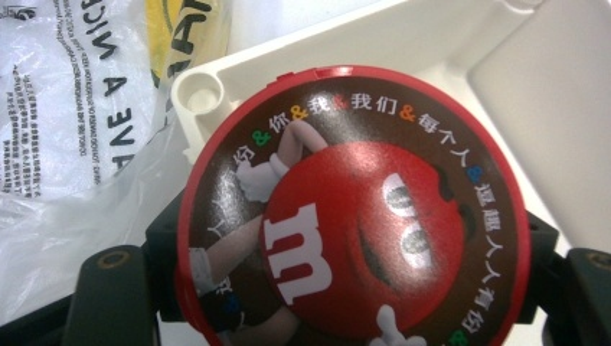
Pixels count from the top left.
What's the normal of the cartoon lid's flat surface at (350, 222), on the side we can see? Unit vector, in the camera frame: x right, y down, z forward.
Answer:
[0.02, -0.10, -0.99]
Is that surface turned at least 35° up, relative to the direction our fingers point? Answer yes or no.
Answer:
No
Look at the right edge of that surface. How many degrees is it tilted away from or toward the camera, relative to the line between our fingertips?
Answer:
0°
